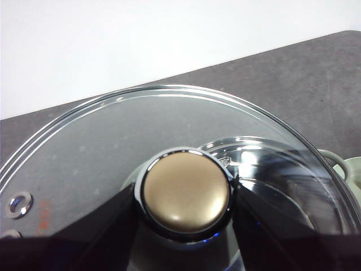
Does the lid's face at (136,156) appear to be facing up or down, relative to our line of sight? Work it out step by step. Normal (right, down, forward): (0.01, -0.56, -0.83)
Result: up
